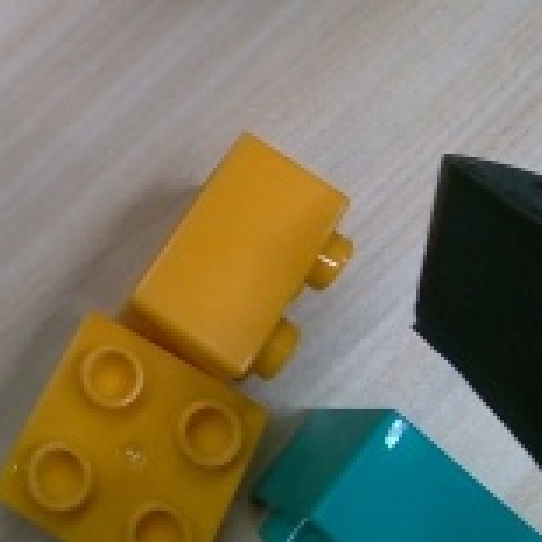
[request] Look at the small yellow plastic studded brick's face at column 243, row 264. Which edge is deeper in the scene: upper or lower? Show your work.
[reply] Normal (right, down, forward): [0.27, -0.14, -0.95]
Result: the upper edge
